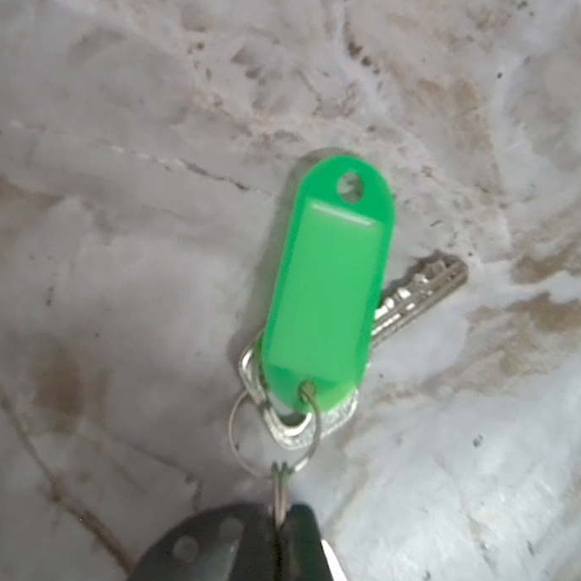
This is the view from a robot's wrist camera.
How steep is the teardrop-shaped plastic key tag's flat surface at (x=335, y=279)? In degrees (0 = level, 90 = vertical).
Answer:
5°
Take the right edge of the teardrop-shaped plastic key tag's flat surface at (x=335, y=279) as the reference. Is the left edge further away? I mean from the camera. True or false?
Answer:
false
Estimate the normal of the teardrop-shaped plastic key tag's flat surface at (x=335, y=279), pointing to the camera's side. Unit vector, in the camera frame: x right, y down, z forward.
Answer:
[0.21, 0.04, -0.98]
